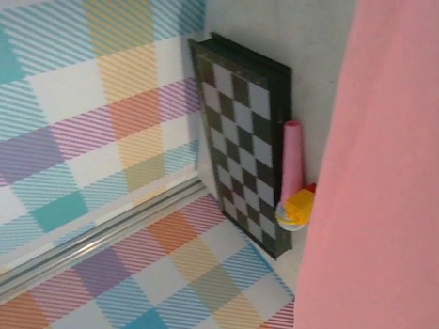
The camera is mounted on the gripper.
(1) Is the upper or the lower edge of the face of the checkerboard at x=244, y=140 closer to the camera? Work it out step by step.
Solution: Normal (right, down, forward): x=-0.81, y=0.42, z=-0.40
Result: upper
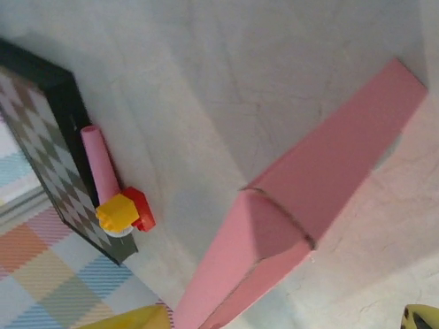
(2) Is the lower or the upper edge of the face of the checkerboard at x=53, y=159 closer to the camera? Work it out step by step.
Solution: Normal (right, down, forward): x=-0.66, y=0.50, z=-0.56
Result: upper
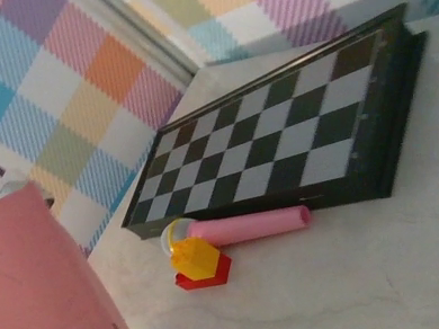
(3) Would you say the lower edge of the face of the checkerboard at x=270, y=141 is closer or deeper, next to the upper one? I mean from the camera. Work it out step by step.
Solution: Normal (right, down, forward): x=-0.66, y=-0.53, z=-0.53
Result: closer
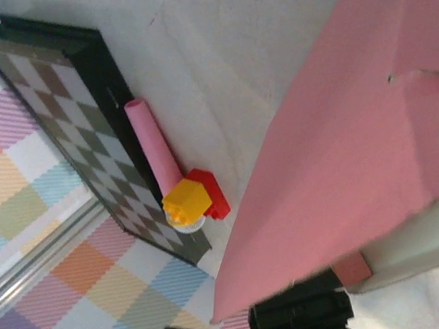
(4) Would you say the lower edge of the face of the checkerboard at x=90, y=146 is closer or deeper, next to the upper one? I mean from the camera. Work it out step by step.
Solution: Normal (right, down, forward): x=-0.60, y=0.63, z=-0.49
Result: deeper
